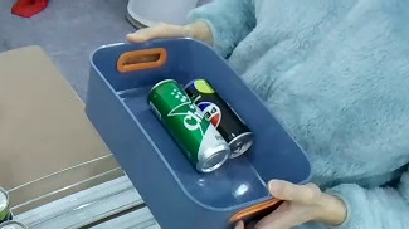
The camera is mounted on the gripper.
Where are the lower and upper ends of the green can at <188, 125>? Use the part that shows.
<220, 166> and <154, 85>
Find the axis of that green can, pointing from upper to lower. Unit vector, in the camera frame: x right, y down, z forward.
(0.57, 0.70, -0.44)
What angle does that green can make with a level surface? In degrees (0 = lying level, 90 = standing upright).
1 degree.
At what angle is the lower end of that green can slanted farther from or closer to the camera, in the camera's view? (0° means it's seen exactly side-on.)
Closer by 27 degrees.
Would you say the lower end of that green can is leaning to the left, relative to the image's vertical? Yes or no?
No.
